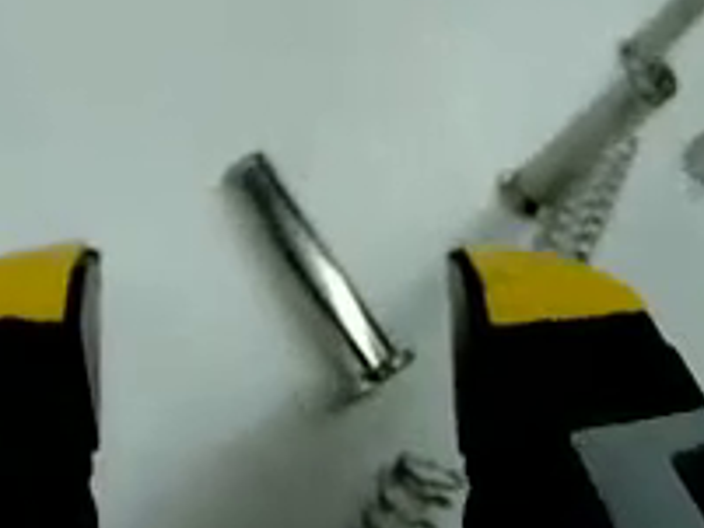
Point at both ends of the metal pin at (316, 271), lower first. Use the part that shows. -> (389, 381) and (245, 158)
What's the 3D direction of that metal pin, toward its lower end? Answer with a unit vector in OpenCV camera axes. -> (0.54, 0.84, -0.03)
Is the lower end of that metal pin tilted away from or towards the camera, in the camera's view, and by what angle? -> towards by 3°
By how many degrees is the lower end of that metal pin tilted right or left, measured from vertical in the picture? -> right by 33°
